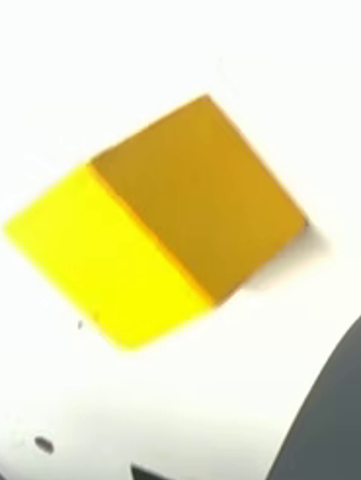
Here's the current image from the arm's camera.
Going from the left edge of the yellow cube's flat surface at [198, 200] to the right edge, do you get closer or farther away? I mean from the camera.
Farther away

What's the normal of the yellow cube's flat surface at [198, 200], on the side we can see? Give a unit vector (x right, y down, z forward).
x=0.50, y=-0.35, z=-0.79

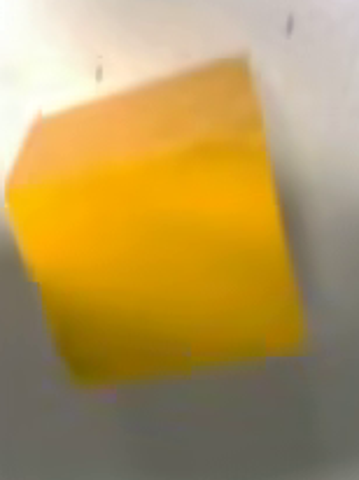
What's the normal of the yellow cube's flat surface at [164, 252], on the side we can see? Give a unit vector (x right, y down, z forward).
x=0.00, y=0.39, z=-0.92

